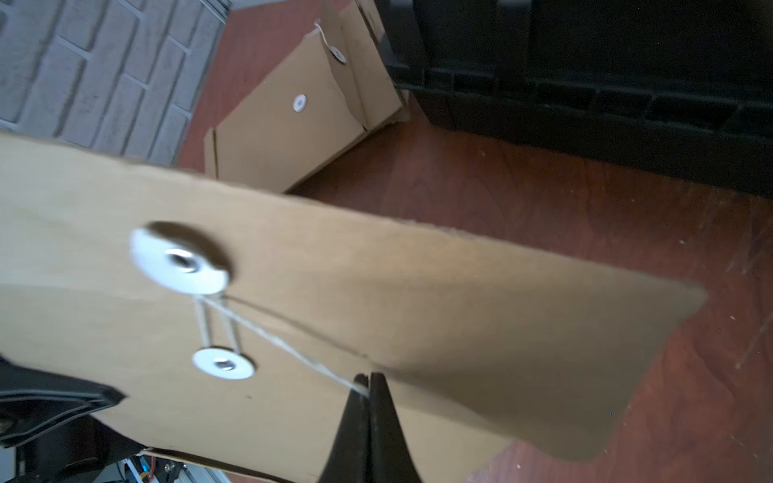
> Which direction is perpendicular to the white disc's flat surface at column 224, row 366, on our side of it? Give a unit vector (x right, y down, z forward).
(-0.07, 0.67, -0.74)
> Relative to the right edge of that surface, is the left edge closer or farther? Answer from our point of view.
farther
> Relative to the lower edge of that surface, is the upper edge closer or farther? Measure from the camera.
closer
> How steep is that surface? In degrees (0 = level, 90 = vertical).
54°
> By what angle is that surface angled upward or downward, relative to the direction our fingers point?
15° down
